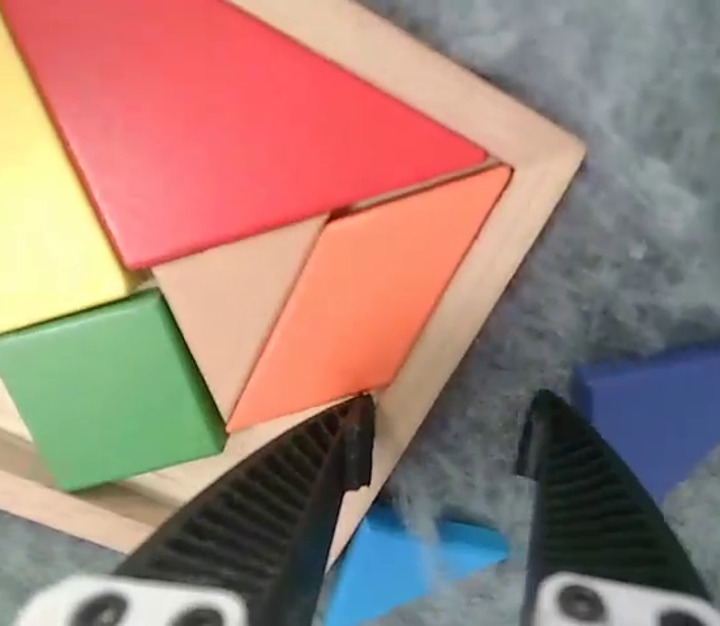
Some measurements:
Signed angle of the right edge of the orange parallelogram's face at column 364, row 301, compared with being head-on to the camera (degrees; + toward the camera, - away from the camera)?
3
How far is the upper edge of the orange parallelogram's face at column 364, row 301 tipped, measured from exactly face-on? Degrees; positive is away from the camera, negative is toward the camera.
-21
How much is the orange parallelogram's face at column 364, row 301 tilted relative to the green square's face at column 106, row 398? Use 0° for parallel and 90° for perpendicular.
2 deg
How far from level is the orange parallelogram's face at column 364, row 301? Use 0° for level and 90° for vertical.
2 deg
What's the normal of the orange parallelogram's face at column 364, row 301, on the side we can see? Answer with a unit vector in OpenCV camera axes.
(-0.06, 0.38, -0.92)
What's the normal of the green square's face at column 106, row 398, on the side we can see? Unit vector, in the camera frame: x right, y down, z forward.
(-0.04, 0.35, -0.94)
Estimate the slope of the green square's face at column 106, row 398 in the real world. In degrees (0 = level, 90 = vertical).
0 deg
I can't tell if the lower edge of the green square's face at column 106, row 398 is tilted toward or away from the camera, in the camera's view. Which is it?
away
